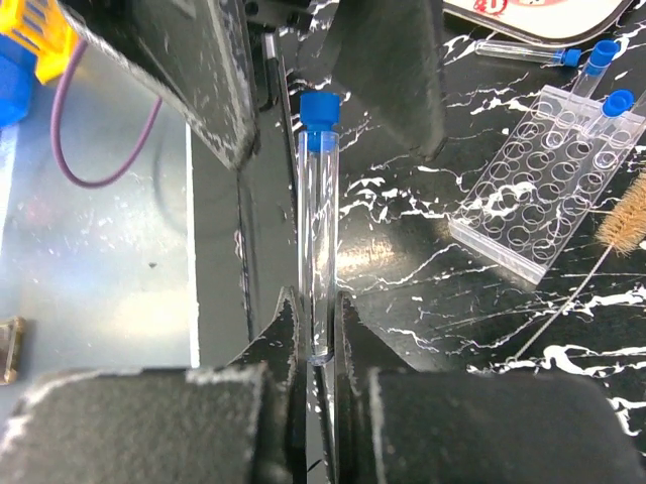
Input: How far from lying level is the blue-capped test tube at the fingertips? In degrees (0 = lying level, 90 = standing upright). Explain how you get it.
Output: Ends: lower (x=319, y=364); upper (x=316, y=92)
Axis, upper to lower (right, down, forward): (0.01, 1.00, 0.07)
Up: (-0.37, -0.29, -0.88)
Result: 21°
